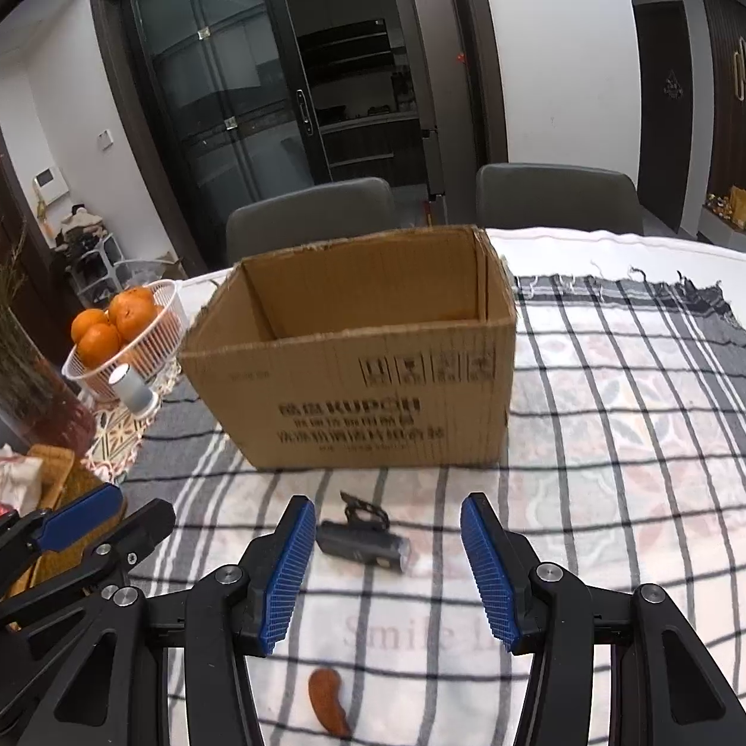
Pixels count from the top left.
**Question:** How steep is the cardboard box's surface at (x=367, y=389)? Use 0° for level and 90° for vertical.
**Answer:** 89°

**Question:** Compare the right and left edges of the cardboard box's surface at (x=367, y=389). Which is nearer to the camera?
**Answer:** right

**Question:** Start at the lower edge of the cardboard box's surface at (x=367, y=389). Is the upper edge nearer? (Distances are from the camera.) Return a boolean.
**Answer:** true

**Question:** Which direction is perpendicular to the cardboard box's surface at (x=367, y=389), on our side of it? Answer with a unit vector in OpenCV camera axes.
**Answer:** x=-0.10, y=0.71, z=-0.70

